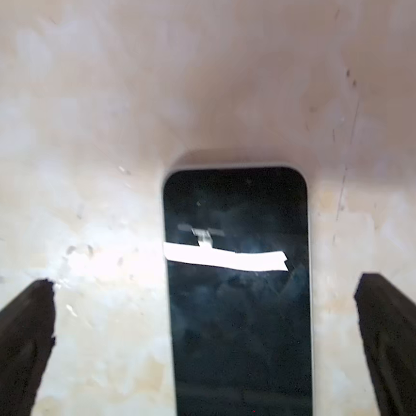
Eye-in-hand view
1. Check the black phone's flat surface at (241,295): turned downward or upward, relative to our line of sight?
down
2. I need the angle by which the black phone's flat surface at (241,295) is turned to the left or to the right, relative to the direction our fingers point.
left by 6 degrees
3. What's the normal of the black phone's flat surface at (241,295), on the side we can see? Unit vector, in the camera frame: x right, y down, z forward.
(-0.09, 0.32, -0.94)
